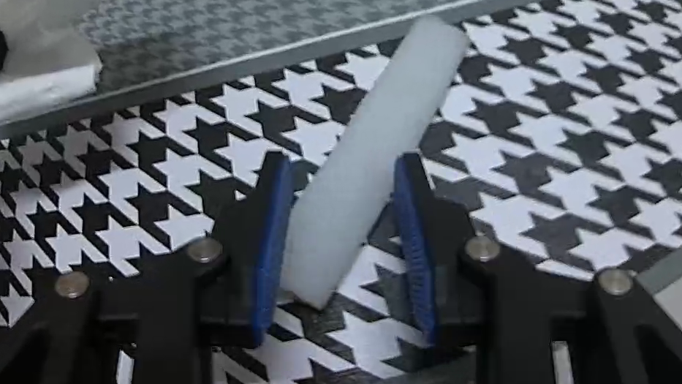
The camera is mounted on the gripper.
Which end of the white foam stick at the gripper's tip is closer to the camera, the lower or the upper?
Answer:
the lower end
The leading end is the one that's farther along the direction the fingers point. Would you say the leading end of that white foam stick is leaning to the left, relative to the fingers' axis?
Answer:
no
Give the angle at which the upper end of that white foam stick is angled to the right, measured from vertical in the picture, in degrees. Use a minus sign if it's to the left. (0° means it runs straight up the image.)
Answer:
31
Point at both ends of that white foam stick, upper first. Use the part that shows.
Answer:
column 447, row 23 and column 287, row 291
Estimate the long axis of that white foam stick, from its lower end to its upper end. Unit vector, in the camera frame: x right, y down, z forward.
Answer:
(0.50, -0.82, 0.26)
